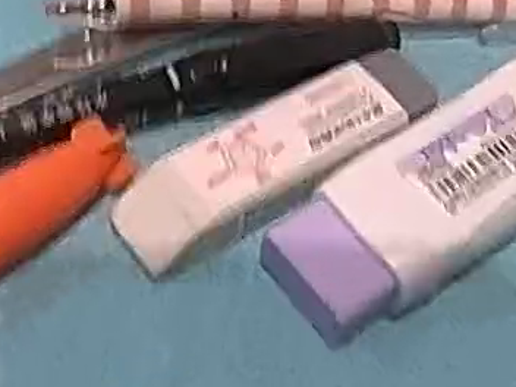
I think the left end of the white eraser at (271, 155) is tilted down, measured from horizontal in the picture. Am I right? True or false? True.
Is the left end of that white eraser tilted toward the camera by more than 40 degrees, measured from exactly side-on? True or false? False.
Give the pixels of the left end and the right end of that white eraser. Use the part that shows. (124, 247) and (419, 66)
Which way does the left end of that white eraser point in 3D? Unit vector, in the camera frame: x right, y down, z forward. x=-0.76, y=0.49, z=-0.42
